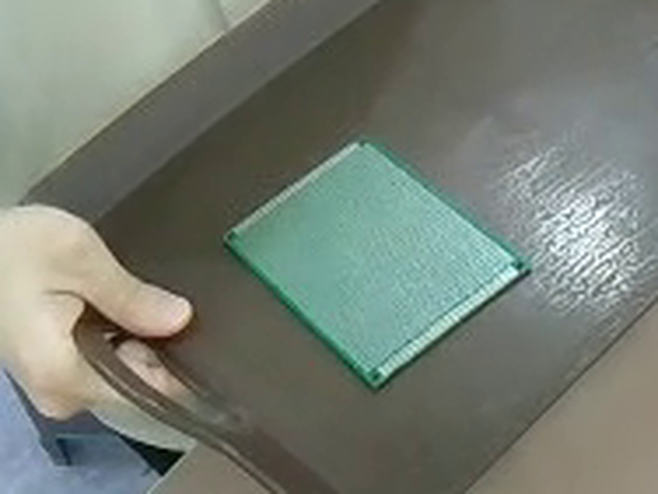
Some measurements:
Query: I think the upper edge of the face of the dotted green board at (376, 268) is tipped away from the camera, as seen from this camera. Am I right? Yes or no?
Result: Yes
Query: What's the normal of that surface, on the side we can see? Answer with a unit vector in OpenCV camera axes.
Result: x=-0.27, y=-0.65, z=-0.71
